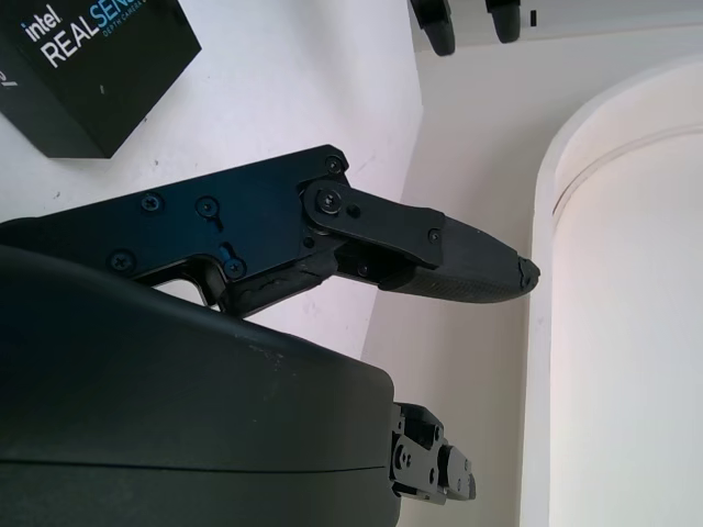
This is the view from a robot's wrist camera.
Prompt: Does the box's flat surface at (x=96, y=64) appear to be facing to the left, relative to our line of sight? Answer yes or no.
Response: no

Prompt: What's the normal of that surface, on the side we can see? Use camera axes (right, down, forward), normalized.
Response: x=0.90, y=0.13, z=-0.42

